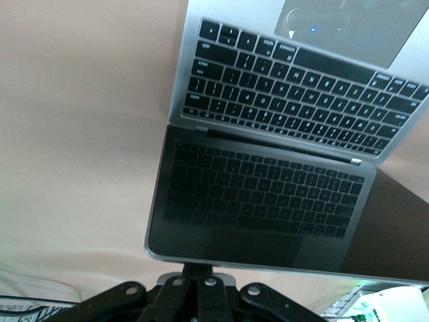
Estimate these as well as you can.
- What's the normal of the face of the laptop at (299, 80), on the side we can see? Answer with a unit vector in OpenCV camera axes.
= x=0.06, y=0.61, z=-0.79
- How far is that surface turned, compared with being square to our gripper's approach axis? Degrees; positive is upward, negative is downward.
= -34
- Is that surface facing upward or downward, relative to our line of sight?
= downward
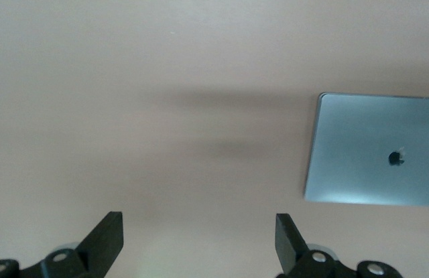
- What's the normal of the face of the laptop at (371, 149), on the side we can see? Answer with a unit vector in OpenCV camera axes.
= x=-0.02, y=0.35, z=-0.94
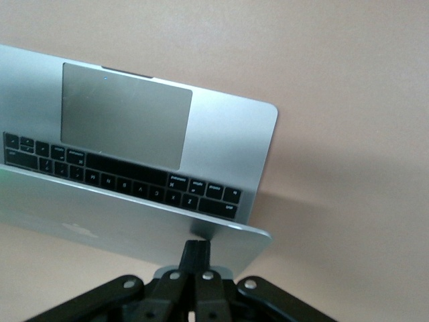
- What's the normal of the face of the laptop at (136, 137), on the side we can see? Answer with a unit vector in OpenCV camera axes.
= x=-0.14, y=0.25, z=-0.96
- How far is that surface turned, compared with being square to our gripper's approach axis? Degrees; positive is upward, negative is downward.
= -8
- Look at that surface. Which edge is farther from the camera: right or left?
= the left edge
